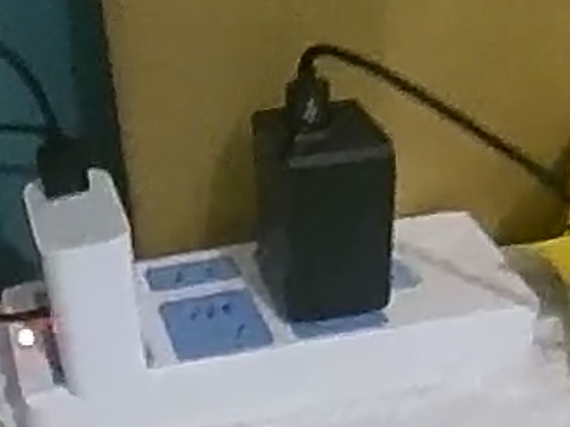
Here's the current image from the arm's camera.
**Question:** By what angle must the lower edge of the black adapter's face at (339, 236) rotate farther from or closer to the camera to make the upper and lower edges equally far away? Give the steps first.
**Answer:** Normal (right, down, forward): x=0.15, y=0.51, z=-0.85
Result: Turn it 32° closer to the camera

